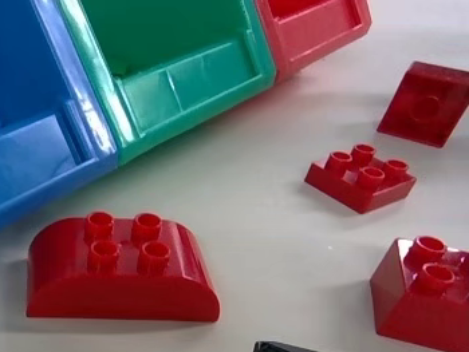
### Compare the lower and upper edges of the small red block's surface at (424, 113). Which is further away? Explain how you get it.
Normal (right, down, forward): x=-0.36, y=0.23, z=-0.90
Result: the lower edge

